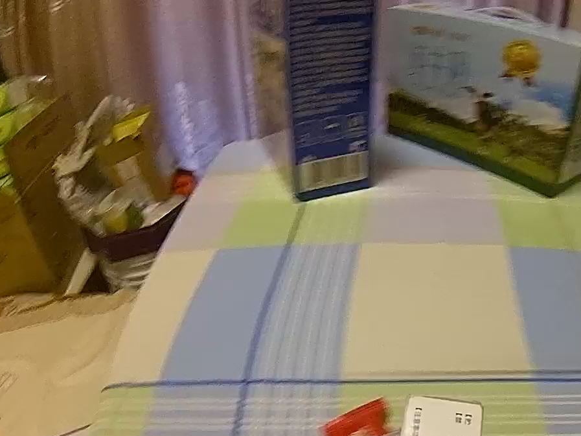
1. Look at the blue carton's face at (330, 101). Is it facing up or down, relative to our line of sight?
down
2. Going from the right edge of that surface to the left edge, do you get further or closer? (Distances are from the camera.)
closer
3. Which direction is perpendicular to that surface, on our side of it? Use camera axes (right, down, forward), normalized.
(0.25, 0.48, -0.84)
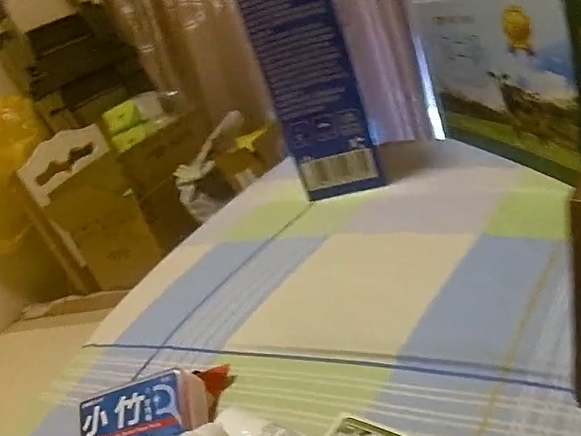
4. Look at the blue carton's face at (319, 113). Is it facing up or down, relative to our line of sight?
down
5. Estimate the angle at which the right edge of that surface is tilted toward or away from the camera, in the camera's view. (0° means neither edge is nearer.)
toward by 6°
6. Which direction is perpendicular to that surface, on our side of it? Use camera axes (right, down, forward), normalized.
(-0.14, 0.41, -0.90)
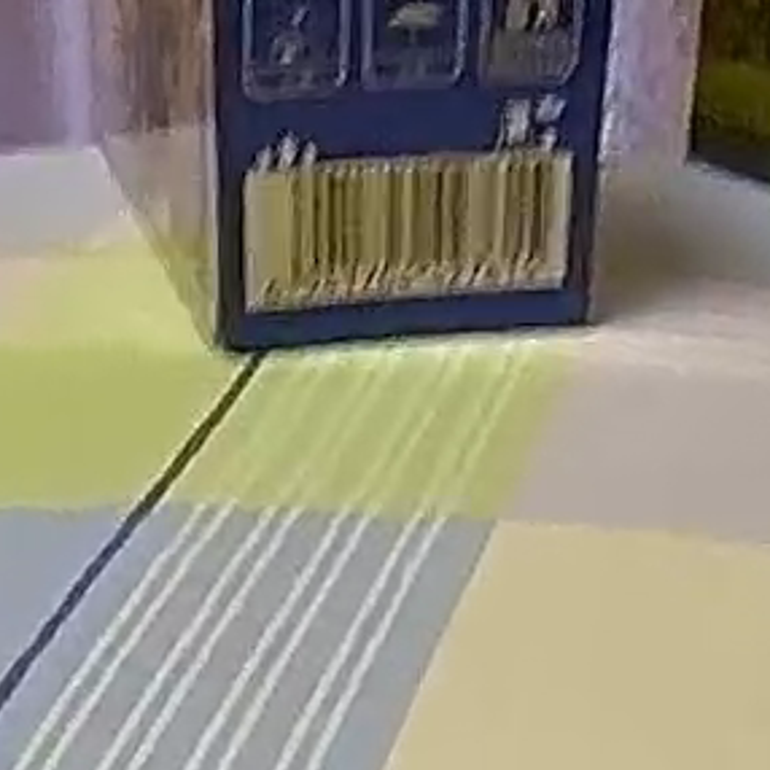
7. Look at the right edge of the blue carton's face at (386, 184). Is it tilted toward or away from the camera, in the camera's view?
away
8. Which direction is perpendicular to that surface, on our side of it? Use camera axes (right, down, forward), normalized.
(0.23, 0.35, -0.91)
